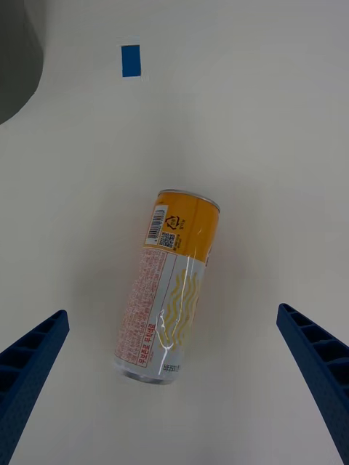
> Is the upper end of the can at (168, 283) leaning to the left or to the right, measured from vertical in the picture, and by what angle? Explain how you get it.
Ends: upper (193, 193); lower (141, 381)
Result: 16 deg to the right
